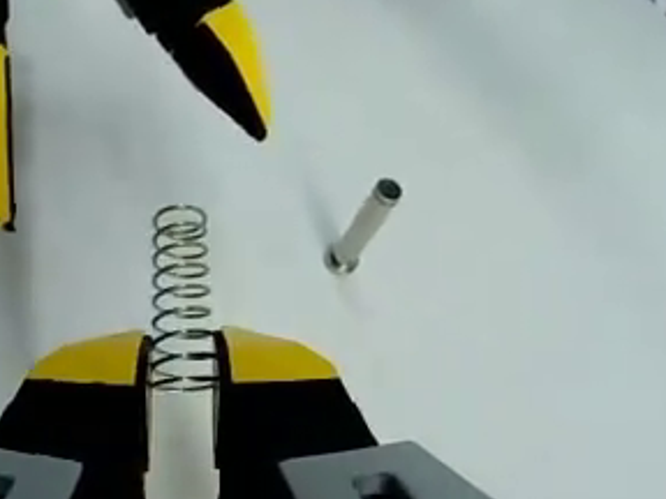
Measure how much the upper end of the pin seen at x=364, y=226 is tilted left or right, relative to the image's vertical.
right by 35 deg
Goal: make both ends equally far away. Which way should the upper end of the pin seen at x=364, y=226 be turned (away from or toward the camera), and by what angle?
turn it away from the camera by 51 deg
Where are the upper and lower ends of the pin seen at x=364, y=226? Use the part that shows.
x=395, y=180 and x=332, y=270
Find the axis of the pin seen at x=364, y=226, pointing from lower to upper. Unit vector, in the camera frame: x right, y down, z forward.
[0.32, -0.48, -0.81]
